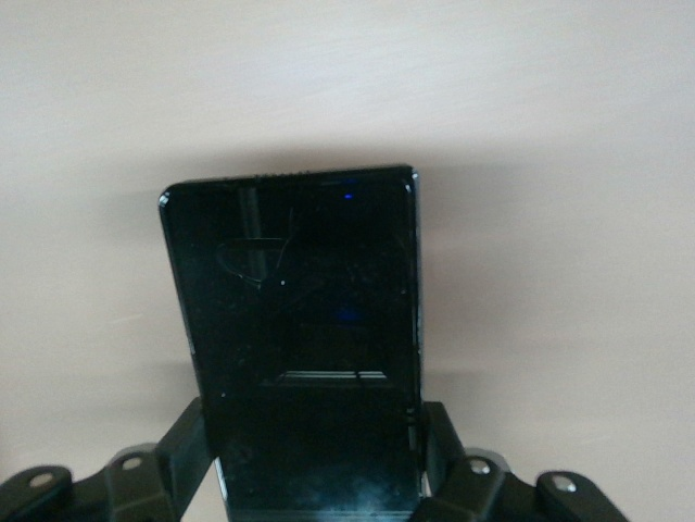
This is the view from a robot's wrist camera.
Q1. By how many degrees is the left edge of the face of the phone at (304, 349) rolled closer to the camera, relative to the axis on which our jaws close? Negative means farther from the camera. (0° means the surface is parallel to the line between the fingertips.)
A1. -3

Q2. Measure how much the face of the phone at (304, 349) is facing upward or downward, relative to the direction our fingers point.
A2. 11° downward

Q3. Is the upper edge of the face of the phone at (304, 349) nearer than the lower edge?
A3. yes

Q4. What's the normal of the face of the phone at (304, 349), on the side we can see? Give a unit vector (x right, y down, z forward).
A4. [-0.05, 0.29, -0.95]

